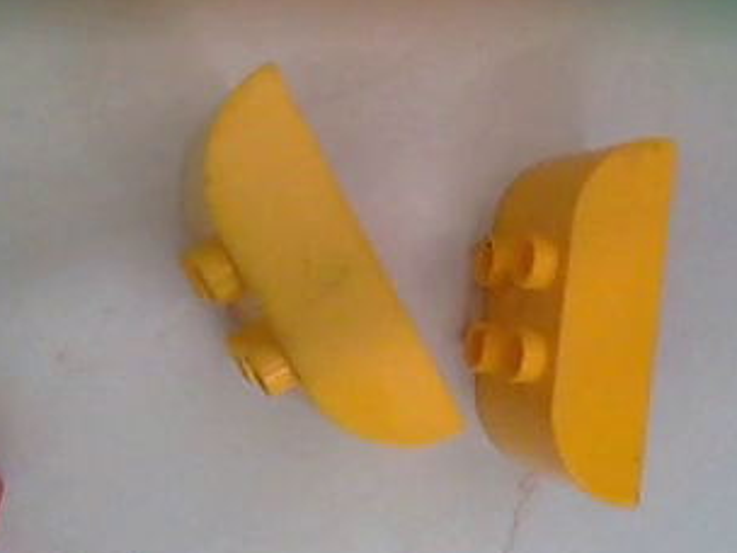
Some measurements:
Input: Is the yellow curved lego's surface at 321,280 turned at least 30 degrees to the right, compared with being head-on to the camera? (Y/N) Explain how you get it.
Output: Normal (right, down, forward): (0.29, 0.01, -0.96)
Result: N
